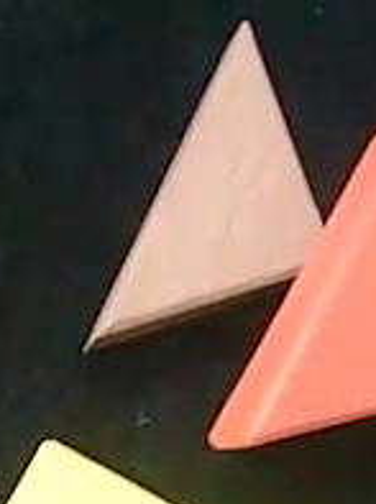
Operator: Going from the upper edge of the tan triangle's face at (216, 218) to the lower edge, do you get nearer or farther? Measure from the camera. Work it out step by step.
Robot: Normal (right, down, forward): [0.21, -0.40, -0.89]
Result: Nearer
